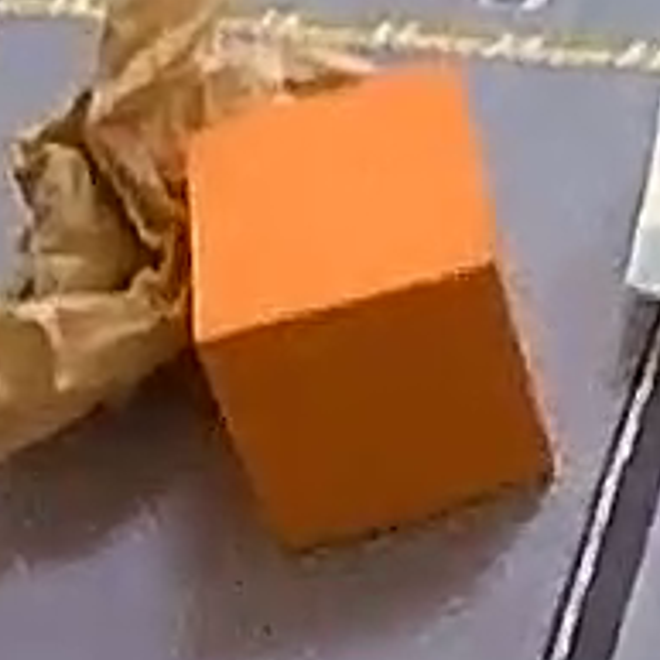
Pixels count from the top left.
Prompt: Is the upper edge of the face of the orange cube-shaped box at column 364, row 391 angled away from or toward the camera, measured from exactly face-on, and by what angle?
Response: 42 deg toward.

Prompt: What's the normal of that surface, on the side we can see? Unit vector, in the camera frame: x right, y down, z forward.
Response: (0.07, 0.65, -0.76)

